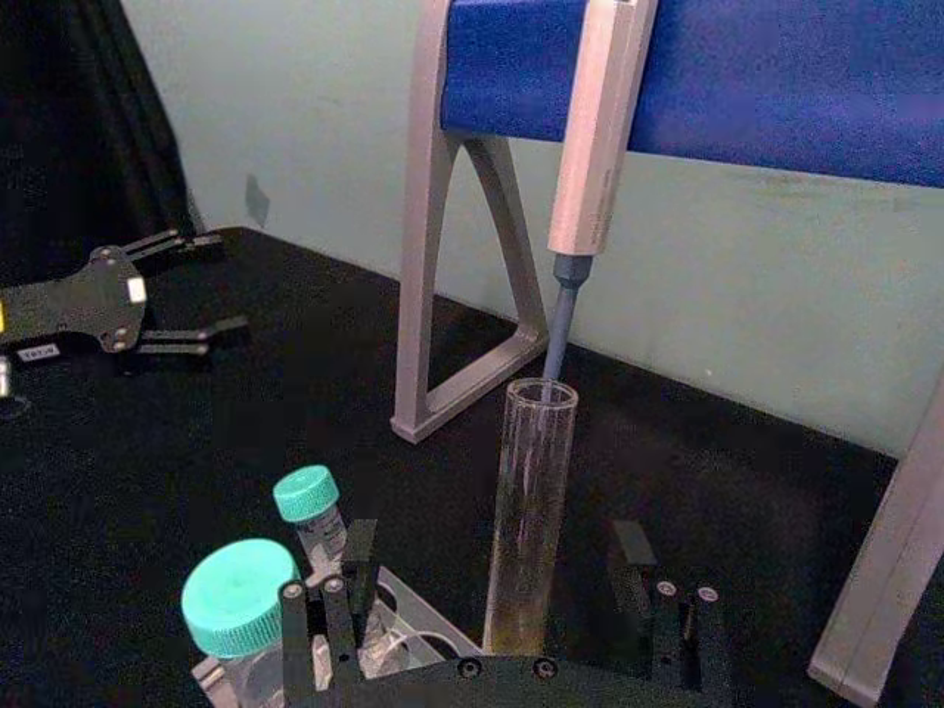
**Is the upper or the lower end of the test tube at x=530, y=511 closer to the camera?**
the upper end

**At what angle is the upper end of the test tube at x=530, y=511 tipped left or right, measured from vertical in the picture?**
7° right

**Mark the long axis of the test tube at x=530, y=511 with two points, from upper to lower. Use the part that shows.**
x=547, y=379 and x=511, y=657

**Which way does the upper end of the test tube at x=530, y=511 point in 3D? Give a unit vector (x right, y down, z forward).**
(0.07, -0.93, -0.36)

